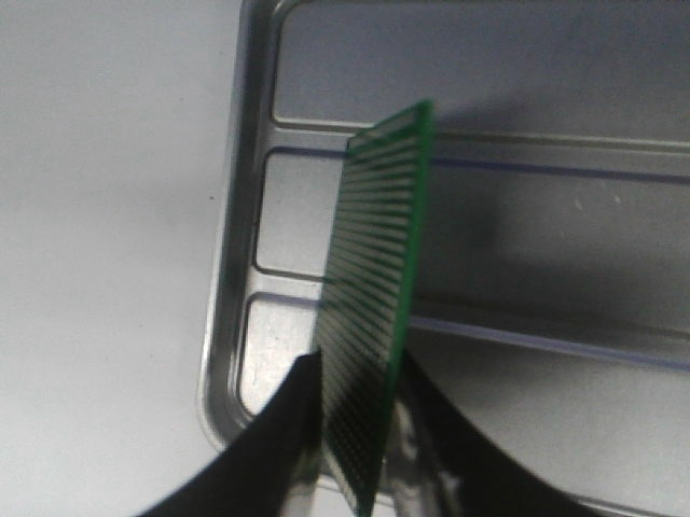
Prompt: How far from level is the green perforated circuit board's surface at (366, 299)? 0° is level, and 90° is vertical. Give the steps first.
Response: Normal (right, down, forward): (-0.94, -0.18, -0.29)
Up: (-0.30, 0.01, -0.96)
Result: 56°

